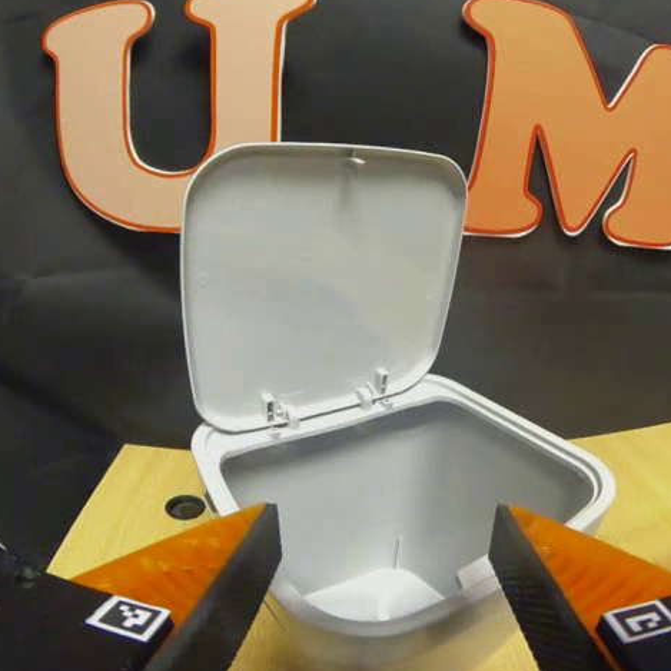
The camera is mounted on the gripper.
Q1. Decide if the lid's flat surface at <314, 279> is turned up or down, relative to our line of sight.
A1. Down

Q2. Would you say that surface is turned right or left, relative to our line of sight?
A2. Right

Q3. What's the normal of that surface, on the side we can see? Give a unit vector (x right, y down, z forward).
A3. [0.51, 0.43, -0.75]

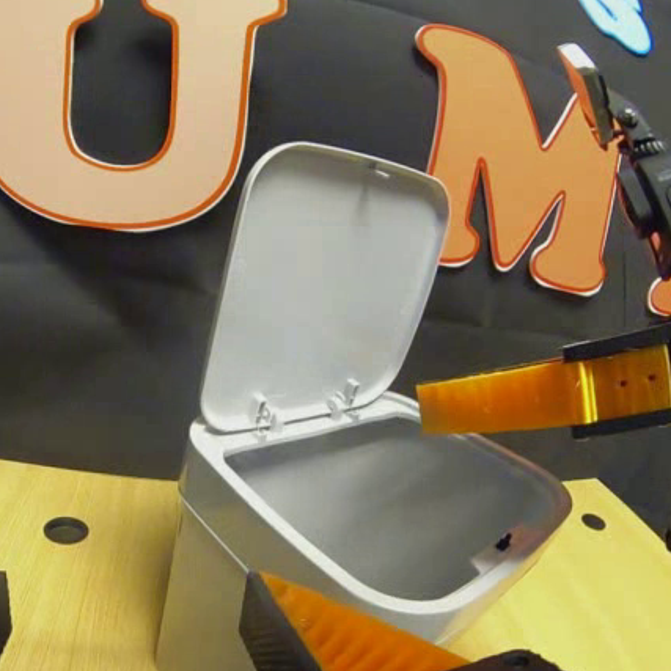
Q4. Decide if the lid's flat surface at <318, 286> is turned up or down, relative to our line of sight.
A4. Down

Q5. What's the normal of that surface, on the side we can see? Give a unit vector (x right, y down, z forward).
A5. [0.69, 0.42, -0.59]

